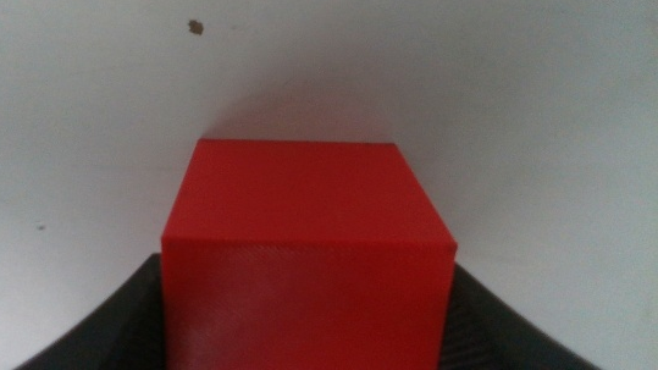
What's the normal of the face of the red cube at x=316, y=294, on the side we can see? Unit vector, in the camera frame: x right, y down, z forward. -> [0.14, 0.36, -0.92]
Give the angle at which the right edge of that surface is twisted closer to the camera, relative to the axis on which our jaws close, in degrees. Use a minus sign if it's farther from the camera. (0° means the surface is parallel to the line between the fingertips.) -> -2
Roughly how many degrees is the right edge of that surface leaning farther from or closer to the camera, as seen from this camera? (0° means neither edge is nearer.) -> 8° farther
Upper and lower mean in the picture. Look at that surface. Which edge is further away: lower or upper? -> lower
